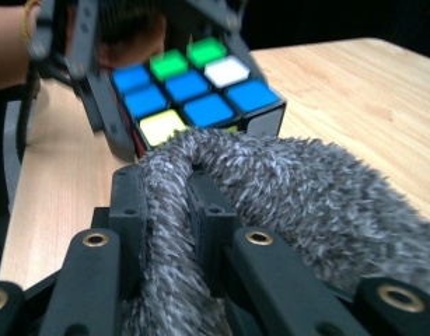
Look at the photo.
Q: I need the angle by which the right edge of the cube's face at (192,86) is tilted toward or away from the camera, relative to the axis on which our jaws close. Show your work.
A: Normal (right, down, forward): x=0.10, y=-0.56, z=-0.82
Line between the fingertips: x=0.96, y=0.01, z=0.27
Result: 7° toward
